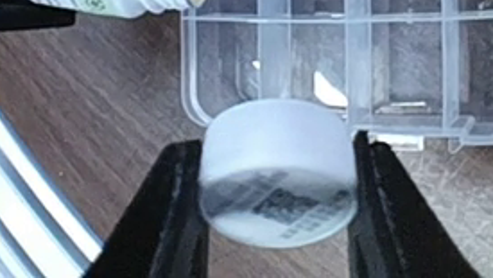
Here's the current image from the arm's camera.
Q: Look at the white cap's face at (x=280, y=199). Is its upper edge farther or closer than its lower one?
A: Closer
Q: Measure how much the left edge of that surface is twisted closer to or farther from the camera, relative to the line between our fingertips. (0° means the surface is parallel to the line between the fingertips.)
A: Closer to the camera by 3 deg
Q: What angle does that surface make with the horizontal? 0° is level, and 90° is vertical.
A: 44 deg
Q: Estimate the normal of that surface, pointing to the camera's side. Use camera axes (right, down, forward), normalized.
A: [0.02, 0.75, -0.66]
